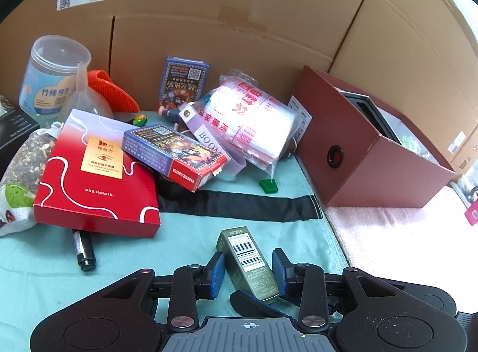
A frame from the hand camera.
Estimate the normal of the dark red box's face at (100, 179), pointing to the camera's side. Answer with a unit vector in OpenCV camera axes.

[0.58, -0.68, -0.44]

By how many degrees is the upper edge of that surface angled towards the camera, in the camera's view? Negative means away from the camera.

-45

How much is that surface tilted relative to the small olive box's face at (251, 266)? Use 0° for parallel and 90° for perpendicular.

25 degrees

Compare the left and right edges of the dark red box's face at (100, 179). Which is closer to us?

left

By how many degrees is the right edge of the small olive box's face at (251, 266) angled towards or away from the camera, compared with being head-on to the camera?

away by 16 degrees

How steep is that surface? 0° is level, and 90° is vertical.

4 degrees

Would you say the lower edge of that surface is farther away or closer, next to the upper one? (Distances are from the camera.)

closer

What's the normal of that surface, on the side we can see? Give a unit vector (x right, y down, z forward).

[0.22, -0.70, -0.68]

